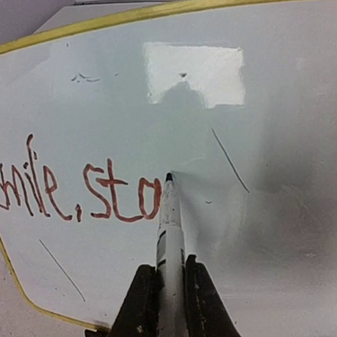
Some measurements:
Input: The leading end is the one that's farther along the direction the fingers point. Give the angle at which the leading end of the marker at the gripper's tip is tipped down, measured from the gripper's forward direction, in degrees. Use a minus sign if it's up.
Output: 13
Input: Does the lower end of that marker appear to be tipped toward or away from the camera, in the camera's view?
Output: Toward the camera
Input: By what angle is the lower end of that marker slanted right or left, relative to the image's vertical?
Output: 1 degree right
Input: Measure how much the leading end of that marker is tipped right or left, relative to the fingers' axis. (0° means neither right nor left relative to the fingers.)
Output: 0 degrees
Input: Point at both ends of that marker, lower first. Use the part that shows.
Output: (172, 336) and (169, 172)
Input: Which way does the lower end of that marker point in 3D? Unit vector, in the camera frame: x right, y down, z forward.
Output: (0.00, 0.38, -0.93)
